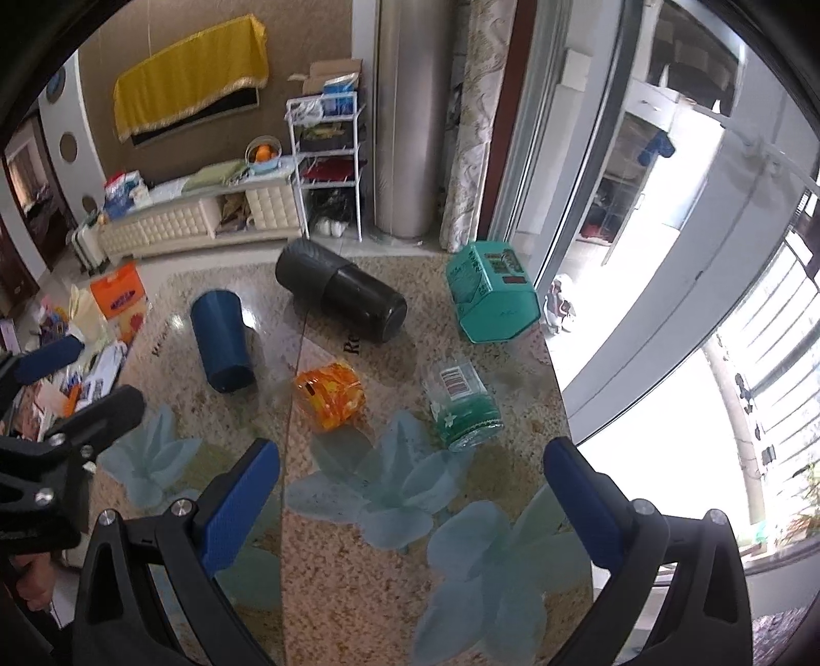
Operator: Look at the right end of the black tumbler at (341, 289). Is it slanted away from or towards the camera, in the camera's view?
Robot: towards
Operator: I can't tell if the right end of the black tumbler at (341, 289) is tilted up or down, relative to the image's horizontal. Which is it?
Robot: down
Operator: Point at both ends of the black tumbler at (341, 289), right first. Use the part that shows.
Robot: (400, 328) and (281, 251)
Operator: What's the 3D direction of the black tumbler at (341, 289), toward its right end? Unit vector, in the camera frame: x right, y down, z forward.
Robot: [0.82, 0.54, -0.20]
